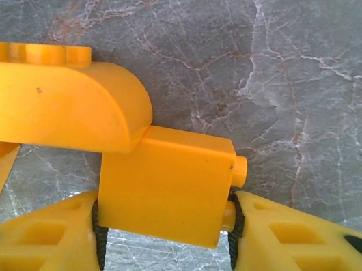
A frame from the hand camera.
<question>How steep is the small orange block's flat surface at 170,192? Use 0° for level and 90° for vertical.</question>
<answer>2°</answer>
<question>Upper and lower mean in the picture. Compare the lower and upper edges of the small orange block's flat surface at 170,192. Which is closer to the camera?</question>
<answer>upper</answer>
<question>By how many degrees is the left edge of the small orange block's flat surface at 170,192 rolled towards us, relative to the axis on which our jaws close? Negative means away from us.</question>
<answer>-5</answer>
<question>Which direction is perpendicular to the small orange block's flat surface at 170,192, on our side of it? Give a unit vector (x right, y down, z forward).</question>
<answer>(-0.04, 0.28, -0.96)</answer>
